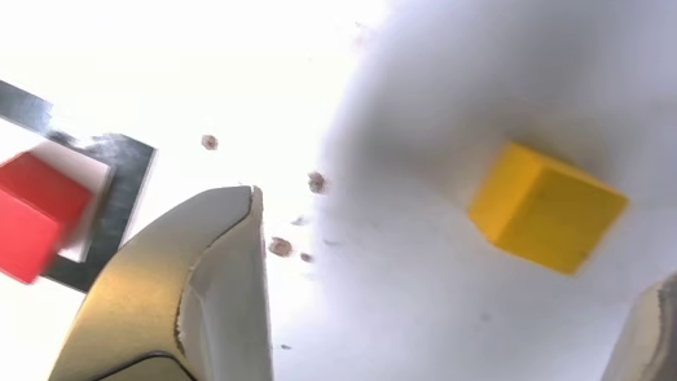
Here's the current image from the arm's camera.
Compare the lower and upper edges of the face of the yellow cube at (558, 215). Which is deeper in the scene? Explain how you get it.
Normal (right, down, forward): (0.04, 0.35, -0.93)
Result: Lower
